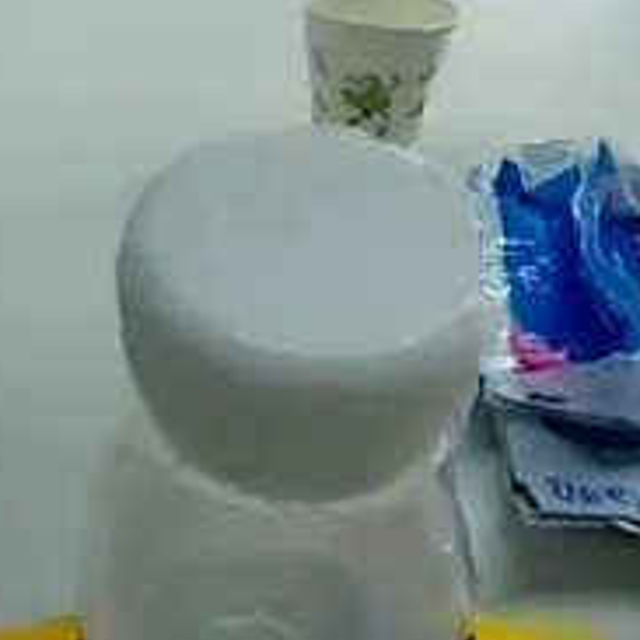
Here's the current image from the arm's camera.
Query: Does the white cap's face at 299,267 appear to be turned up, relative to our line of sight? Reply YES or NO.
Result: YES
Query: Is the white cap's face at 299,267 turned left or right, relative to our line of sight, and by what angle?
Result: 4 degrees right
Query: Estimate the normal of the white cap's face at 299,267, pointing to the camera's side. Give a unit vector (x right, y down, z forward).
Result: (0.07, -0.62, -0.78)
